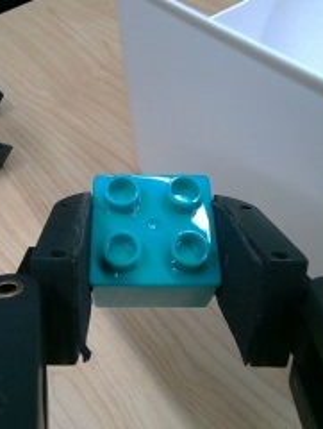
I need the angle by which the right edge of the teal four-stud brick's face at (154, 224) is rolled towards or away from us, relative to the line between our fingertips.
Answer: 2 degrees towards
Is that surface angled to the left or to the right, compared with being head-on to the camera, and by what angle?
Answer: 4 degrees right
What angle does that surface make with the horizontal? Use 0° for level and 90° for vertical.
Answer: 9 degrees
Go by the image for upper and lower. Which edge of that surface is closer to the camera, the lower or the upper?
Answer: lower
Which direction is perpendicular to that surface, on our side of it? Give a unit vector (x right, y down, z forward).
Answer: [0.07, -0.51, -0.86]
